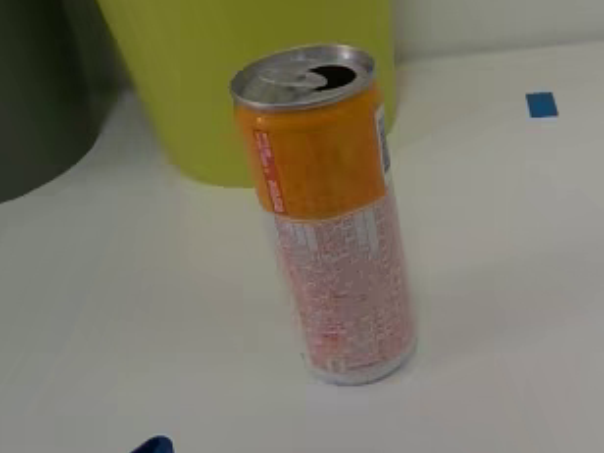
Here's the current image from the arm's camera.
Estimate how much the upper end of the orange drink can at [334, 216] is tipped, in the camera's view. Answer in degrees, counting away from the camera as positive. -34
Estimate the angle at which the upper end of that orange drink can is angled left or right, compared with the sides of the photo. Left by 12 degrees
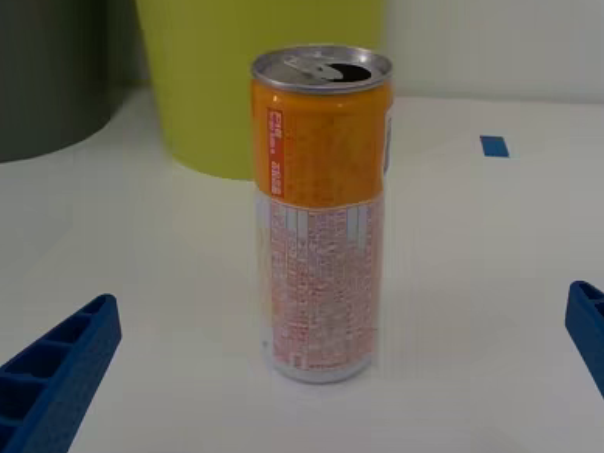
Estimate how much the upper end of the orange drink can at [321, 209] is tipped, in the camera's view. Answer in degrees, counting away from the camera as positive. -35
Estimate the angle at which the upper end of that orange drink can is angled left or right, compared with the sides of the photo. Right by 1 degree
